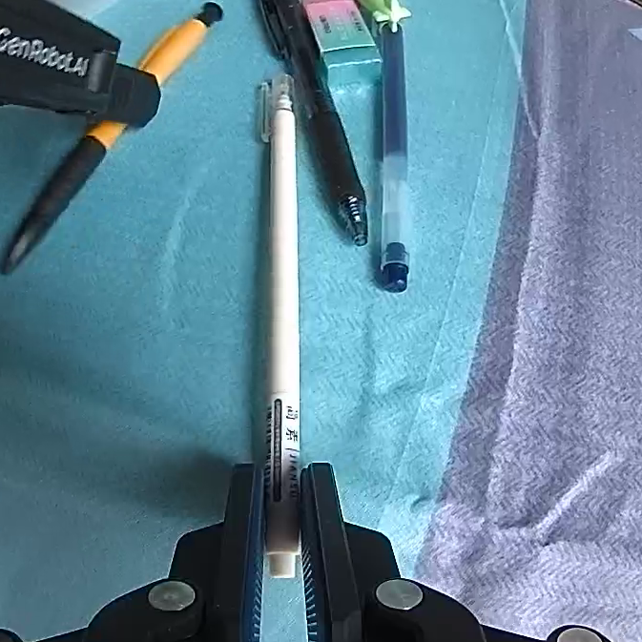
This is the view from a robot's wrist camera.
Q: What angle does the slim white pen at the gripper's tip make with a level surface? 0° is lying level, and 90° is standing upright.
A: 2 degrees
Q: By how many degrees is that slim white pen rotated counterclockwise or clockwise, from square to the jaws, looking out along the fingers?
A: 0 degrees
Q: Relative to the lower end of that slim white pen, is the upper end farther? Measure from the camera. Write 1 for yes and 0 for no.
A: 1
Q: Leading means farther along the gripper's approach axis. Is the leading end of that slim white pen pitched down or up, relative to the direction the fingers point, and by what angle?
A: Up by 49 degrees
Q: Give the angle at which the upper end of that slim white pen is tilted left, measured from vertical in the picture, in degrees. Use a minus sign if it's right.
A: 0
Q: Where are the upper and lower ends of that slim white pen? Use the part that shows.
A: x=282, y=74 and x=282, y=576
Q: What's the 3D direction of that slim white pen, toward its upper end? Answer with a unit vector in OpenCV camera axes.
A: [-0.03, -0.89, 0.46]
